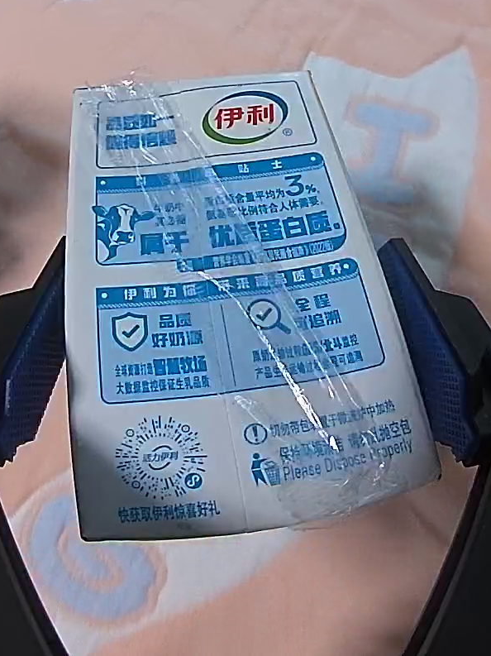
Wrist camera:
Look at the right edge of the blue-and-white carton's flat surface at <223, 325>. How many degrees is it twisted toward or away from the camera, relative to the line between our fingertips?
1 degree toward the camera
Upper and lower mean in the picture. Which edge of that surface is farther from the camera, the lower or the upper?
the upper edge
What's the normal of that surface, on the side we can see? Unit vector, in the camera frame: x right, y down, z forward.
(0.02, -0.28, -0.96)
